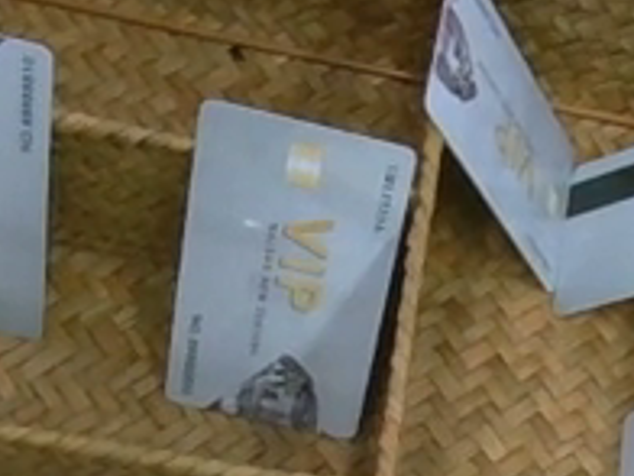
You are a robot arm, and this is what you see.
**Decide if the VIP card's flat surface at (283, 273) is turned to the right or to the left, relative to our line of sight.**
Left

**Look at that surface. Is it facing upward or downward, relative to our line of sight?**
Down

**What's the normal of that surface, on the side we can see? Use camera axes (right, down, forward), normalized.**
(-0.13, 0.38, -0.92)

